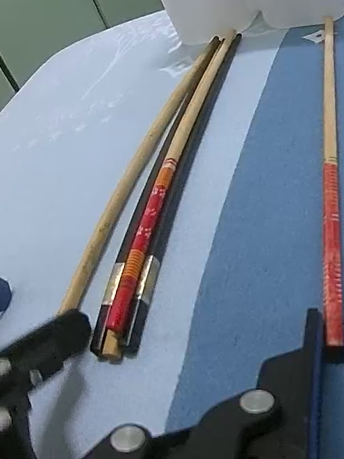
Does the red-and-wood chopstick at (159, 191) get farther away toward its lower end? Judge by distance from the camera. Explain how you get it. Ends: lower (106, 359); upper (232, 30)
Axis, upper to lower (right, down, forward): (-0.26, 0.79, -0.55)
Result: No
